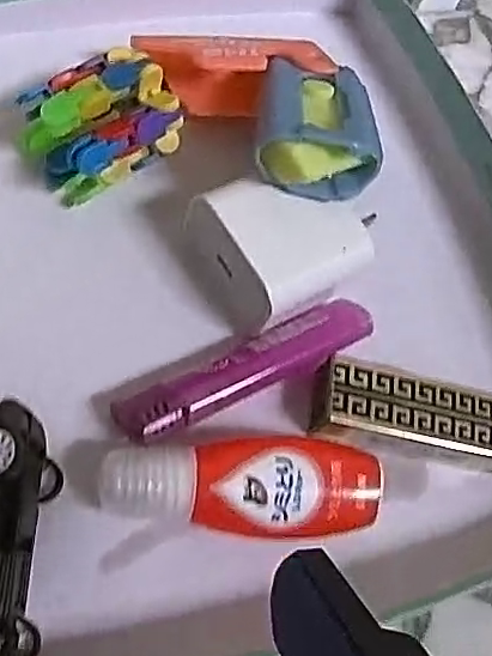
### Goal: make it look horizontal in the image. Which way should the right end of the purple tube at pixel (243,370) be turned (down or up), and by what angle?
turn it 26° down

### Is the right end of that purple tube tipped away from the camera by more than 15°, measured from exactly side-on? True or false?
true

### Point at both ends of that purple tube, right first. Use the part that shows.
(367,308) and (117,430)

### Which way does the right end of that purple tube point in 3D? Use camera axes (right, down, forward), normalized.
[0.83, -0.38, 0.41]

